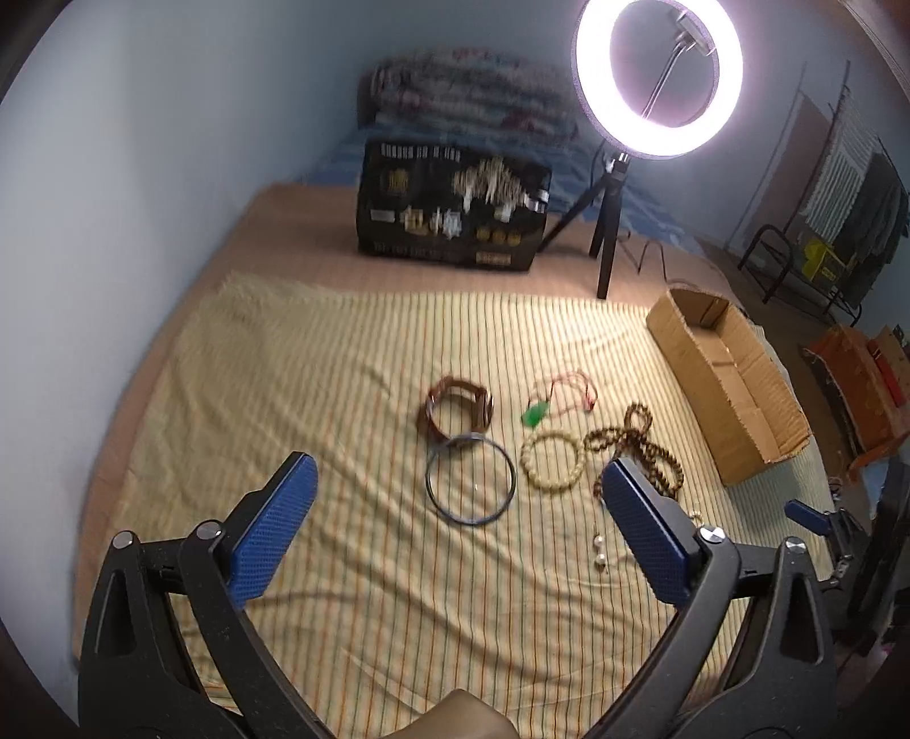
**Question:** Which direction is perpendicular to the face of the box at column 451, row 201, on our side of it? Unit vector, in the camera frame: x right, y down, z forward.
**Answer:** x=0.11, y=0.43, z=-0.89

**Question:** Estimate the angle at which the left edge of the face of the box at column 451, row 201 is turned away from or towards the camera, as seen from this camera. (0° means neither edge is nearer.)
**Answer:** 6° towards

